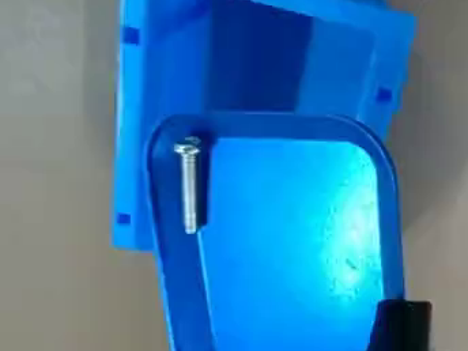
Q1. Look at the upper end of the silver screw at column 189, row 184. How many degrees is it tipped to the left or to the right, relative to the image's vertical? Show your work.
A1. Ends: upper column 187, row 136; lower column 191, row 233
Result: 2° left.

